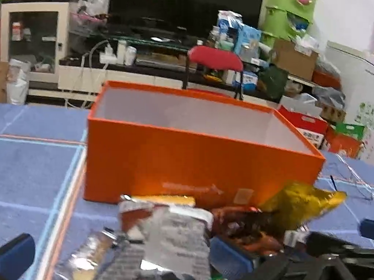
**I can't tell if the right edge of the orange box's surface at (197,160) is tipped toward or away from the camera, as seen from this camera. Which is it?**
away

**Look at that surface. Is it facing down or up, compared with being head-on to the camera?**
down

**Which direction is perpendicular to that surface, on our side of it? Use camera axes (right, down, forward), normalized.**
[0.14, 0.43, -0.89]

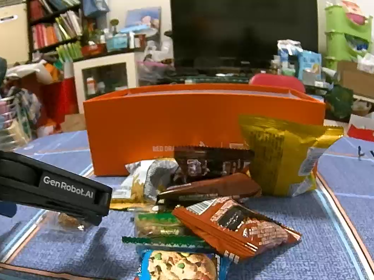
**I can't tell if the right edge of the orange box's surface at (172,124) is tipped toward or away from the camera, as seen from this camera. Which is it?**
toward

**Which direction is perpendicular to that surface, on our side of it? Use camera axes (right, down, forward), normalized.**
[-0.15, 0.26, -0.95]

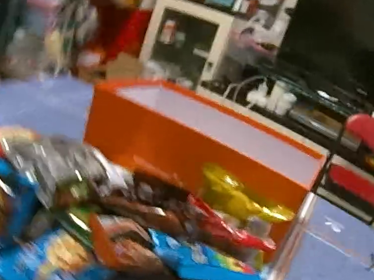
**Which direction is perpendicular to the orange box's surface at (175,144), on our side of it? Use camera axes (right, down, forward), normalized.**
[-0.44, 0.16, -0.88]

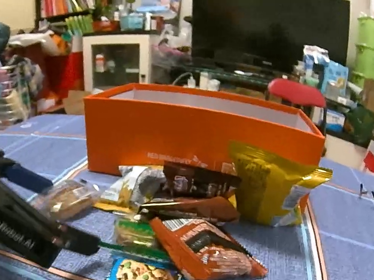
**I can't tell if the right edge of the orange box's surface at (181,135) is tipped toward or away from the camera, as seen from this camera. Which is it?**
toward

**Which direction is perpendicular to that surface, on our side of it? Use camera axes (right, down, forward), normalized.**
[-0.22, 0.28, -0.93]

